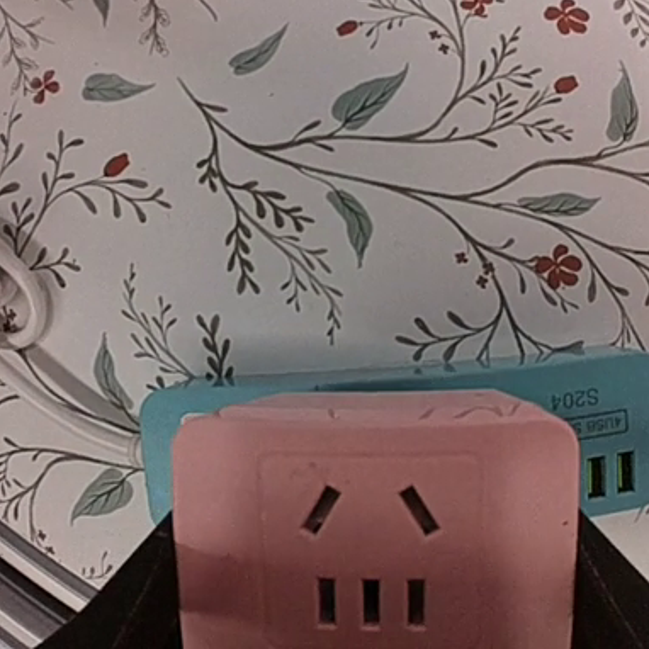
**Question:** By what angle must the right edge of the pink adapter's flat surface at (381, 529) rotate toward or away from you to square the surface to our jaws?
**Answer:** turn it 5 degrees away from me

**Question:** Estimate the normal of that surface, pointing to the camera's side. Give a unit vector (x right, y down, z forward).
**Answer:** x=-0.16, y=-0.08, z=-0.98

